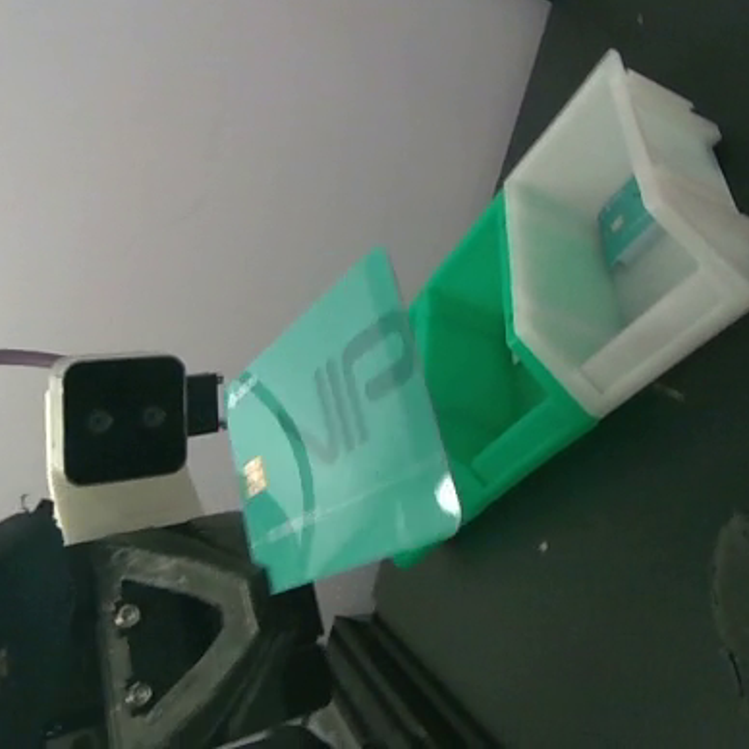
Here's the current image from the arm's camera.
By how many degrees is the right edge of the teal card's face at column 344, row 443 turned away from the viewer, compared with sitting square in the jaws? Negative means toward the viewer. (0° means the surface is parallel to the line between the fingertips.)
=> -52
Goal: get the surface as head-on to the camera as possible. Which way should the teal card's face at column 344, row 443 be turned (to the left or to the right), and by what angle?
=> turn it right by 56 deg
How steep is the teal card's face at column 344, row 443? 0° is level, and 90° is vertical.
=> 29 deg
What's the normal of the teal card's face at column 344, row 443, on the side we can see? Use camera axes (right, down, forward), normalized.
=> x=-0.80, y=0.07, z=-0.60
